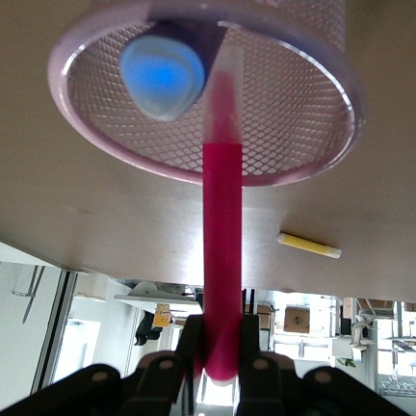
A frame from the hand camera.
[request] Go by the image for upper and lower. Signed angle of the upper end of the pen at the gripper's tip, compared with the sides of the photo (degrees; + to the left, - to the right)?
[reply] 0
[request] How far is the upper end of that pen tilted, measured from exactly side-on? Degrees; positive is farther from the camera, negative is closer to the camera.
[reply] -14
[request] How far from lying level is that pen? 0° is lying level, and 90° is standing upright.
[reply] 60 deg
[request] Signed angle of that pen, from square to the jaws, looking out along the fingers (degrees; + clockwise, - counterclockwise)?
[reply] 1
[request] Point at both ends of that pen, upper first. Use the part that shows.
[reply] (222, 47) and (223, 381)
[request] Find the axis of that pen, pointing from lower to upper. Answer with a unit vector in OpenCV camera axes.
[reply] [-0.01, -0.98, -0.19]
